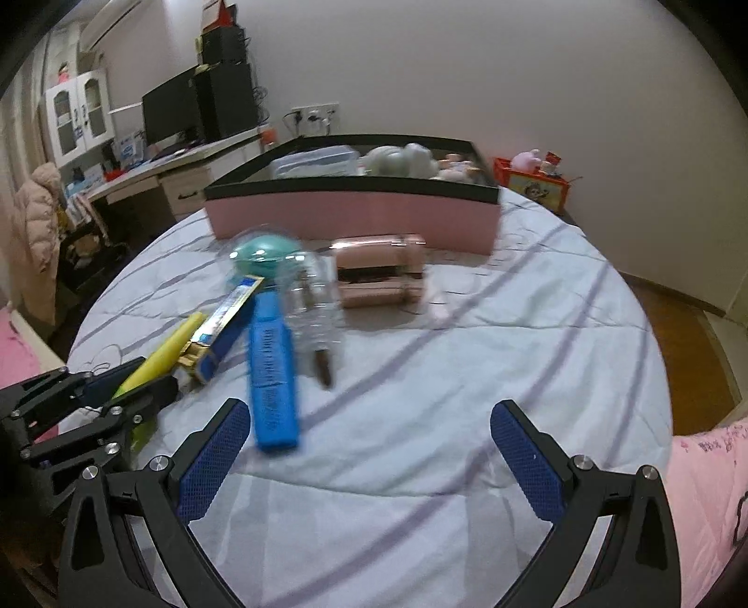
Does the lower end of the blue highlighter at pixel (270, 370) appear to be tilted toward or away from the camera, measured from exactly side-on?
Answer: Toward.
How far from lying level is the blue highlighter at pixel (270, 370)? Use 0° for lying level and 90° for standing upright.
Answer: 2°.
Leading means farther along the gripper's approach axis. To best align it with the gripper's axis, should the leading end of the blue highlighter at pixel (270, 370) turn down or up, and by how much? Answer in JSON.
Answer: {"turn": "down", "degrees": 32}
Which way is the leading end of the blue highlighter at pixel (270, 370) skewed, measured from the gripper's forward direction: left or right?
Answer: Left.
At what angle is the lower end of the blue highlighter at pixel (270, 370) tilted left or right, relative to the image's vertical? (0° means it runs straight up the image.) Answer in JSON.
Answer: {"direction": "right", "degrees": 5}
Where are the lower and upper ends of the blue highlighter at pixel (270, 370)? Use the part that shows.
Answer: (280, 450) and (266, 289)
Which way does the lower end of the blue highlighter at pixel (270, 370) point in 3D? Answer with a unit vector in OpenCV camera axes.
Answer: x=0.29, y=0.67, z=-0.69
